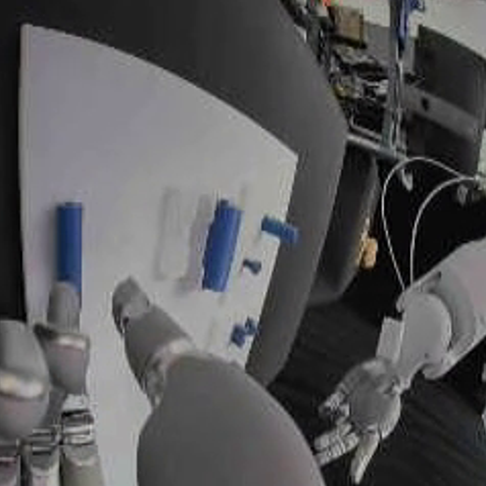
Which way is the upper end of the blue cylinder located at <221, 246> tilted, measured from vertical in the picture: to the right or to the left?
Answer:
to the right
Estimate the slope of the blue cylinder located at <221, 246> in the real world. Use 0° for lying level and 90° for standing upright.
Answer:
3 degrees
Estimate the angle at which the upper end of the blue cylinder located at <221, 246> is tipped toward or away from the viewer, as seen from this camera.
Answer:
toward the viewer by 12 degrees
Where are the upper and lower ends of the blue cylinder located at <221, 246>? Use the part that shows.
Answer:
<230, 202> and <211, 289>
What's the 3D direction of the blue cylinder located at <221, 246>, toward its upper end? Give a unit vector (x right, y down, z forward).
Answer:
x=0.29, y=-0.94, z=-0.18
